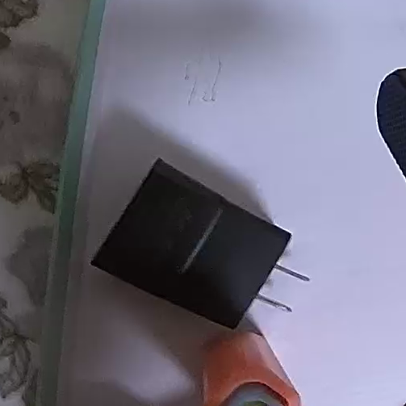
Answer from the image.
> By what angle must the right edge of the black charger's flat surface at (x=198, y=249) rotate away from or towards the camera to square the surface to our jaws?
0°
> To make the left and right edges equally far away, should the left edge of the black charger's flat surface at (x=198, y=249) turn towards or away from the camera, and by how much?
turn it 2° away from the camera
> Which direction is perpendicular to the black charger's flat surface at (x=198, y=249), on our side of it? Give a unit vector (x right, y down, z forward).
(0.05, 0.02, -1.00)
